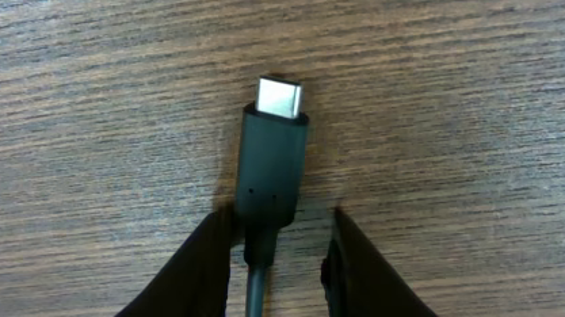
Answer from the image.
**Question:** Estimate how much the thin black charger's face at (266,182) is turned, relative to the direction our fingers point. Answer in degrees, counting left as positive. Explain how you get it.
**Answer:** Normal (right, down, forward): x=-0.06, y=0.53, z=-0.85
Fingers: x=0.00, y=-0.58, z=0.81
Result: 3

